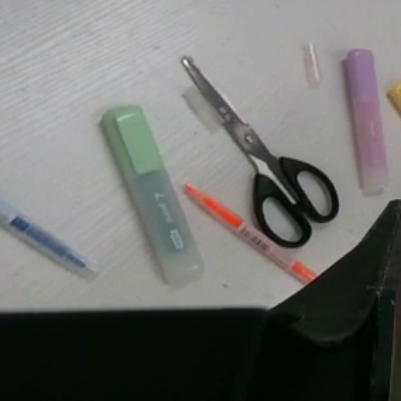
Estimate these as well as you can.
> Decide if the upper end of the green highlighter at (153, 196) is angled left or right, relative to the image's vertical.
Left
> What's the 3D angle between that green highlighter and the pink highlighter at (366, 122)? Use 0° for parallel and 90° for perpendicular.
13°
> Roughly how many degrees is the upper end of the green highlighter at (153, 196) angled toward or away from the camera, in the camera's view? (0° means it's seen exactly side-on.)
Toward the camera by 1°
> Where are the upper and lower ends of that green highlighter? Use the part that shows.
(116, 107) and (189, 281)
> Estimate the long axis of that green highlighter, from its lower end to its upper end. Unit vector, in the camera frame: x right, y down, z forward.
(-0.37, -0.93, -0.05)
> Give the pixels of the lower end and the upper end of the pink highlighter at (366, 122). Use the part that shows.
(376, 194) and (356, 48)
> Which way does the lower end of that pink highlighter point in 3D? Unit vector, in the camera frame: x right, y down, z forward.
(0.15, 0.99, 0.03)
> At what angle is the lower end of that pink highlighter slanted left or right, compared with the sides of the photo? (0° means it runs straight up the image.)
Right by 8°
